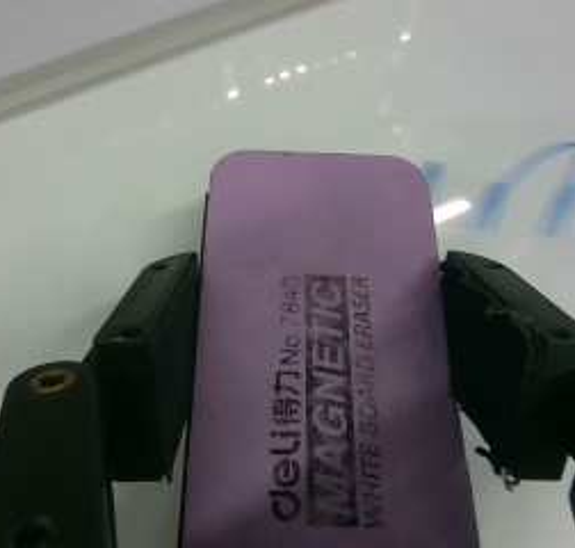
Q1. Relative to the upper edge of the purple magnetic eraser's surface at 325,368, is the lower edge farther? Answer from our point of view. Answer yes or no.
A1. no

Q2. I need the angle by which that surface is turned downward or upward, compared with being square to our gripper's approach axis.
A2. upward by 43 deg

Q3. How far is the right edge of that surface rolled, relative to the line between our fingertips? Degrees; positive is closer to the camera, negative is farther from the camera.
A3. -3

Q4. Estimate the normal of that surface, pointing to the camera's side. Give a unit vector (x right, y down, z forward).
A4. (0.07, -0.43, -0.90)

